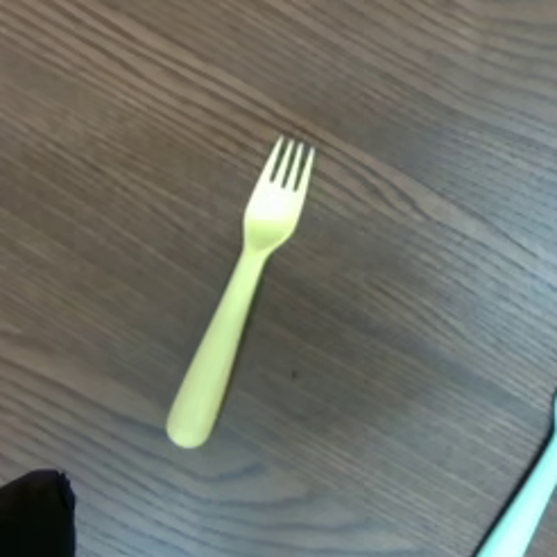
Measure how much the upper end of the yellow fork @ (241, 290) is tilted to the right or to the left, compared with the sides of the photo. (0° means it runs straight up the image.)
22° to the right
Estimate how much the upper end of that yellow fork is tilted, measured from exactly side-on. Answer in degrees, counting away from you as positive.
-7
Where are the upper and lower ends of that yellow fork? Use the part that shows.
(300, 142) and (179, 446)
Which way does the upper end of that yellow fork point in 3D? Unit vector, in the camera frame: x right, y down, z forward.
(0.36, -0.93, -0.09)
